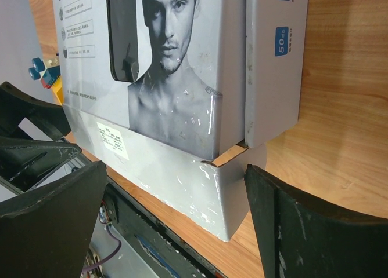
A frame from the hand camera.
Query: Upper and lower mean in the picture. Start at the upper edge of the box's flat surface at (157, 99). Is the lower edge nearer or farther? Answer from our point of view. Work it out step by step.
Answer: Normal (right, down, forward): (-0.72, 0.21, -0.66)
Result: Farther
